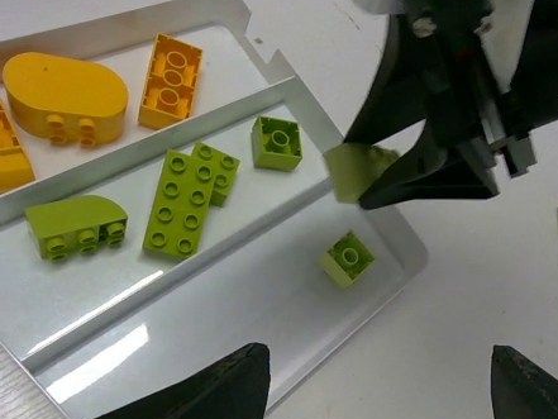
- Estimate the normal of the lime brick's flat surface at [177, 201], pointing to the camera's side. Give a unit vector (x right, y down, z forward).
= (0.23, -0.09, -0.97)
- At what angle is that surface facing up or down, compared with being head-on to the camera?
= up by 6°
